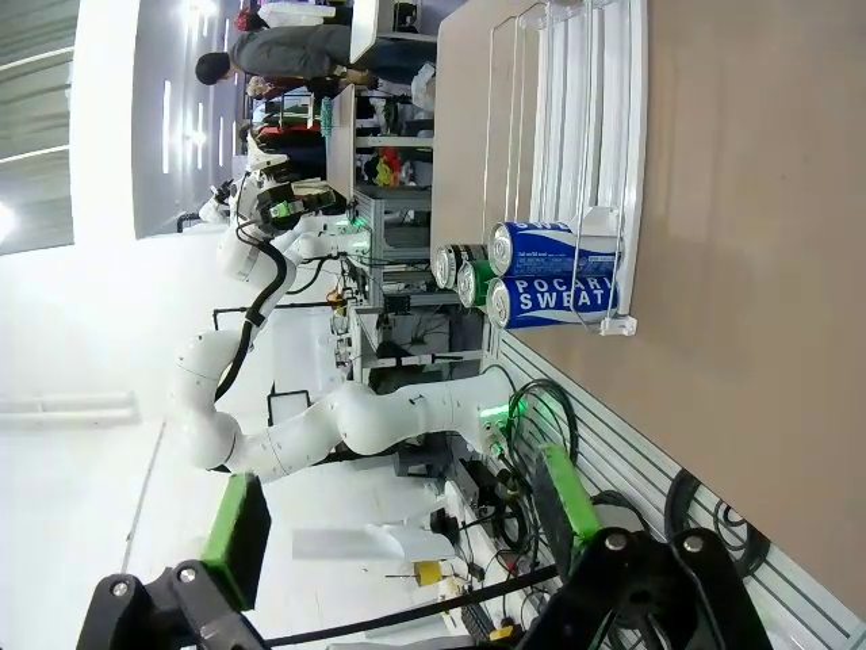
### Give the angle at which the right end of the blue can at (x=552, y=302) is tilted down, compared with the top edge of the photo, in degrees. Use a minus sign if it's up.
-1

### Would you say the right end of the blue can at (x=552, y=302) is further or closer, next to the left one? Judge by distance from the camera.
further

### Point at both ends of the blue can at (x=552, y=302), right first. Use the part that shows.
(x=617, y=301) and (x=487, y=303)

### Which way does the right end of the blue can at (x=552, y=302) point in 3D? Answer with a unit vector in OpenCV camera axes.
x=0.94, y=-0.03, z=0.33

